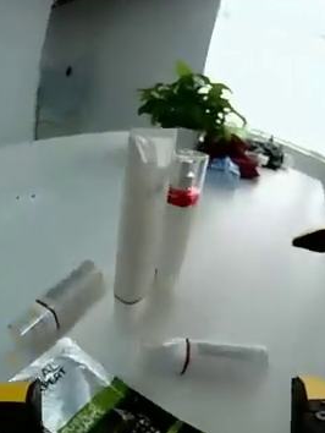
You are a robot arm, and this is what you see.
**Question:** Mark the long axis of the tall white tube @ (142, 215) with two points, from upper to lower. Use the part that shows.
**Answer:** (156, 126) and (130, 304)

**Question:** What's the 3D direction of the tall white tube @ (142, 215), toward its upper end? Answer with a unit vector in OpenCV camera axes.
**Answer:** x=0.16, y=-0.90, z=-0.40

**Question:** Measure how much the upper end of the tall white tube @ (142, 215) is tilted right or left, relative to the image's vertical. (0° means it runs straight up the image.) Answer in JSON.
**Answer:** {"direction": "right", "degrees": 8}

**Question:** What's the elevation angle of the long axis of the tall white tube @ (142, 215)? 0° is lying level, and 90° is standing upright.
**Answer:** 89°

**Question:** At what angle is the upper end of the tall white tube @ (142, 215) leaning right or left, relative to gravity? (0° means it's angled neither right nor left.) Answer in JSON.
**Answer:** {"direction": "left", "degrees": 1}

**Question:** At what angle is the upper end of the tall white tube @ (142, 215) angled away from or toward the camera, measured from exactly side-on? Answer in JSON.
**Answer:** {"direction": "toward", "degrees": 28}

